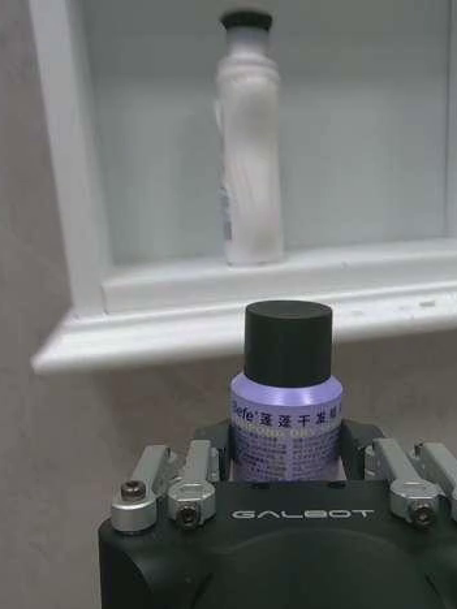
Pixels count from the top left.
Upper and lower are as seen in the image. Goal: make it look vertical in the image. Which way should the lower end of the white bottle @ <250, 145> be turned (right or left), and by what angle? Turn it left by 3 deg
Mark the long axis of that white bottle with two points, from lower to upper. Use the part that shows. <256, 263> and <244, 10>
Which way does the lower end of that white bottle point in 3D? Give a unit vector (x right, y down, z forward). [0.06, 0.98, 0.16]
